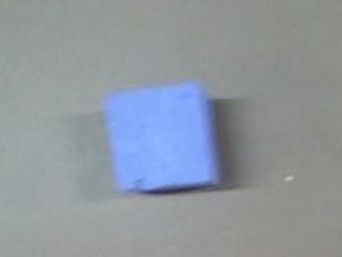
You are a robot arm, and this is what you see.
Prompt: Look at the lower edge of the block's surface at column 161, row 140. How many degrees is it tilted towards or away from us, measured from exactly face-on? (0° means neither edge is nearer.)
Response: Towards us by 4°.

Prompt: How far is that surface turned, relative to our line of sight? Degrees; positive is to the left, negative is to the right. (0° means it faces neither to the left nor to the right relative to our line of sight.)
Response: 9

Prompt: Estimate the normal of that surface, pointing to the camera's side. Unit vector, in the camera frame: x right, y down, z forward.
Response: (-0.15, -0.09, -0.98)

